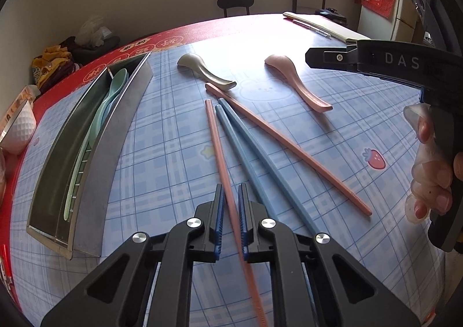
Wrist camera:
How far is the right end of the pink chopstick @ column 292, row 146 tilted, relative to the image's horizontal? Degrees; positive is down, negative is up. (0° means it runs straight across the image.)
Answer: 38
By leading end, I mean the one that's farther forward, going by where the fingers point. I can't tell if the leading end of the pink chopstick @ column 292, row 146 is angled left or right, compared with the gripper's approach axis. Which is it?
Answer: left
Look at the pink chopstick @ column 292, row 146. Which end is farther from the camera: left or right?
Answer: left
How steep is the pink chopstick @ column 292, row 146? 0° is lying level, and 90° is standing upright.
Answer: 0°
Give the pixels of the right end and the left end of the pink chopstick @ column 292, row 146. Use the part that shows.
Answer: column 371, row 214 and column 205, row 84
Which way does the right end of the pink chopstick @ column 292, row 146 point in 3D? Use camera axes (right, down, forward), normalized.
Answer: [0.64, 0.63, -0.43]
